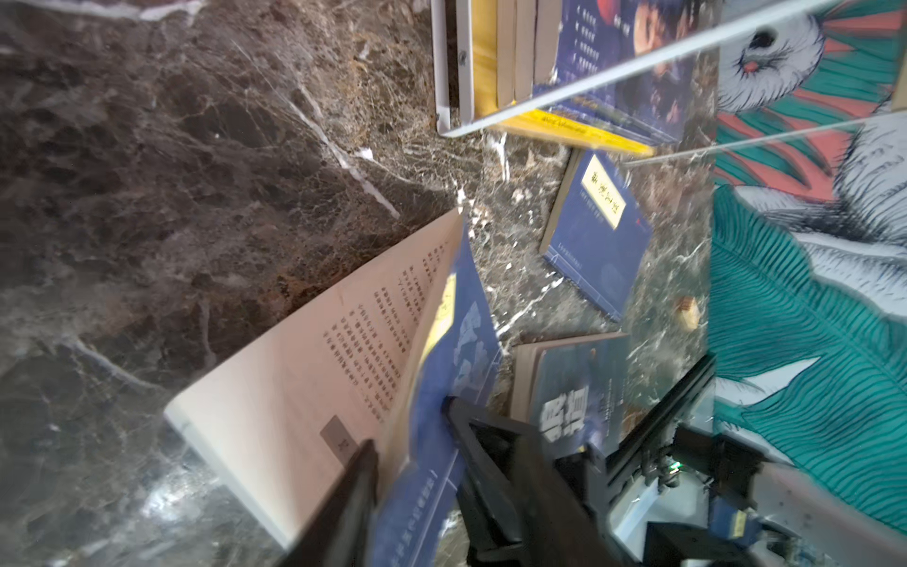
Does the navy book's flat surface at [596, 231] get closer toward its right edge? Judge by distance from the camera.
No
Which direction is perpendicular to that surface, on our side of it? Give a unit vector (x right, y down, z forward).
(0.61, 0.16, -0.78)
